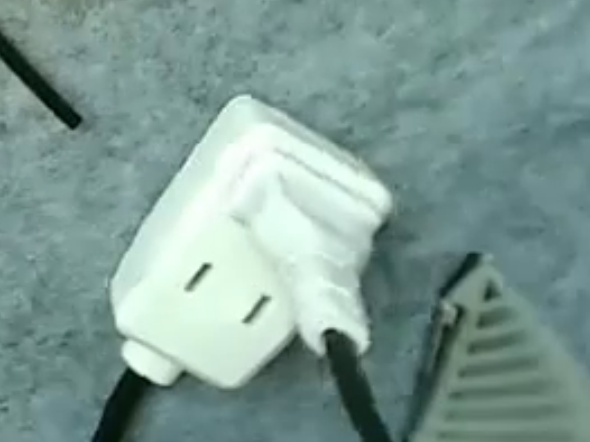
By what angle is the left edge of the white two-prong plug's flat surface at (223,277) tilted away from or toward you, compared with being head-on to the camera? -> 4 degrees toward
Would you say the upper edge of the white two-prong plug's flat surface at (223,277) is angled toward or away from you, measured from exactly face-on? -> Toward
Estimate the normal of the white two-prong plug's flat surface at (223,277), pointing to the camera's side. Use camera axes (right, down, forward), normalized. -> (0.13, 0.33, -0.93)
